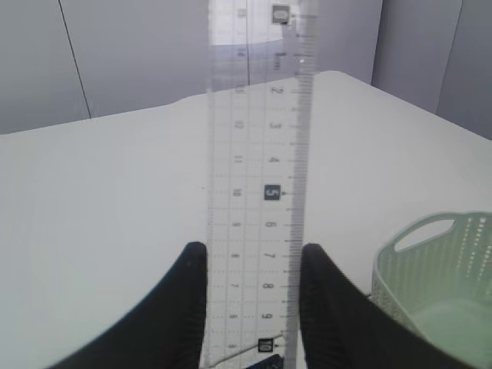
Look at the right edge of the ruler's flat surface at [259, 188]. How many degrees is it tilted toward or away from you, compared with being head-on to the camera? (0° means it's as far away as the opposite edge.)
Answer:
3° away from me.
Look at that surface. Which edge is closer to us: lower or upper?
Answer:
The upper edge.
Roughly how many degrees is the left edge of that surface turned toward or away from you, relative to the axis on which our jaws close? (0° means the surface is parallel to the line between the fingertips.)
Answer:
1° toward me.
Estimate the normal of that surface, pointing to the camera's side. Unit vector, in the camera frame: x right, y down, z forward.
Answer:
[0.02, 0.21, -0.98]
